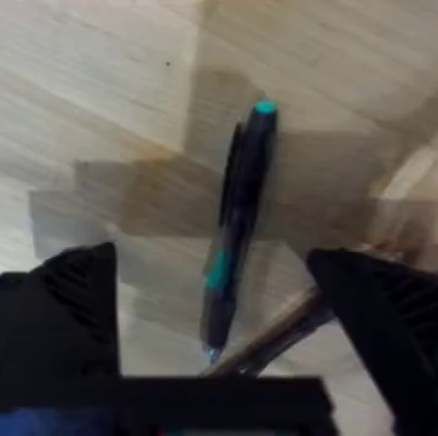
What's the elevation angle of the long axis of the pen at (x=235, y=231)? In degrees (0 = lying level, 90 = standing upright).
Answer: 1 degree
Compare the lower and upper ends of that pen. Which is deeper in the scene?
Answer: The lower end
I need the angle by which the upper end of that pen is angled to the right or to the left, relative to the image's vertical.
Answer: 12 degrees to the right
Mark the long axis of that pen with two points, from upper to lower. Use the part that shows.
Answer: (x=263, y=99) and (x=207, y=360)
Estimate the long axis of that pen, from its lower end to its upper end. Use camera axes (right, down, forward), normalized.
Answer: [0.15, -0.83, -0.53]
